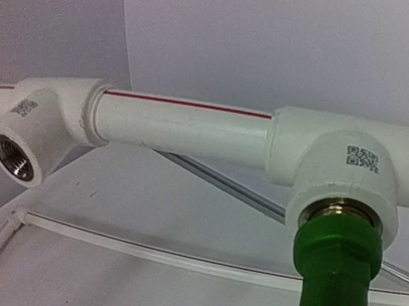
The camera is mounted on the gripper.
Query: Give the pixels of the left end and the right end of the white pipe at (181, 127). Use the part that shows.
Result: (95, 112) and (268, 143)
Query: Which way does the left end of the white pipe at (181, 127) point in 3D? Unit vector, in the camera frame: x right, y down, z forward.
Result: x=-0.93, y=-0.19, z=0.31
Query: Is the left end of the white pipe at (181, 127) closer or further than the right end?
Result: Further
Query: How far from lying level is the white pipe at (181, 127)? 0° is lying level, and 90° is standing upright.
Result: 2°
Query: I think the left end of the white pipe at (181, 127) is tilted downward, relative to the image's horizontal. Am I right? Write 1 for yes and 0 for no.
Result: 0
